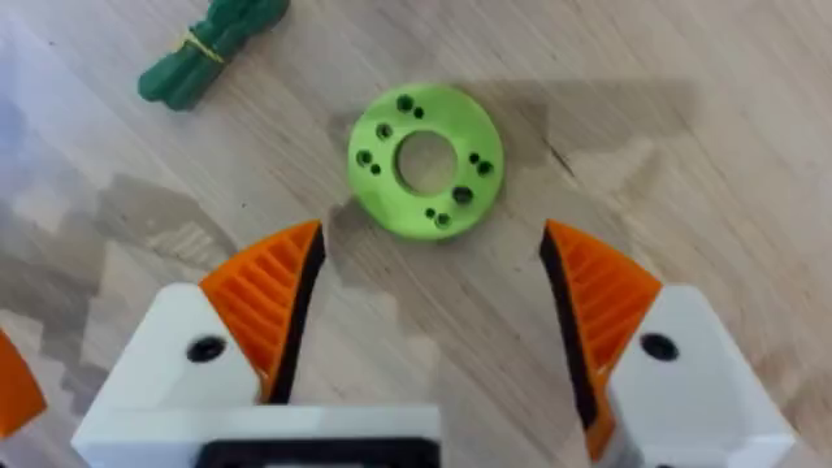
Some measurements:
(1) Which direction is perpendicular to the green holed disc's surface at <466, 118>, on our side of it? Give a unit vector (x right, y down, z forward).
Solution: x=-0.06, y=0.21, z=-0.98
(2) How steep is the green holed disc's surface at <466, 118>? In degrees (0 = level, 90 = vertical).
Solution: 1 degree.
